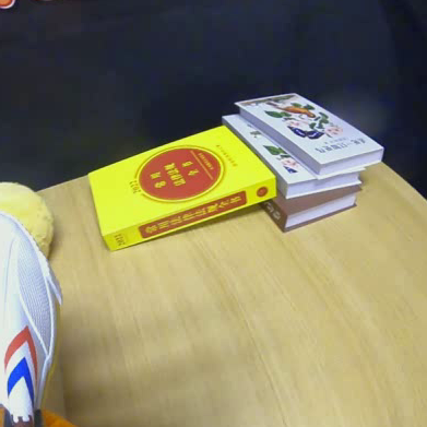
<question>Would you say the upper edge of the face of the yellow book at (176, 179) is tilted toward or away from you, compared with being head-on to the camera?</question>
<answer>away from me</answer>
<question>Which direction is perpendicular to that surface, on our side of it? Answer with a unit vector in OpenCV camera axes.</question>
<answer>(-0.13, -0.69, -0.72)</answer>
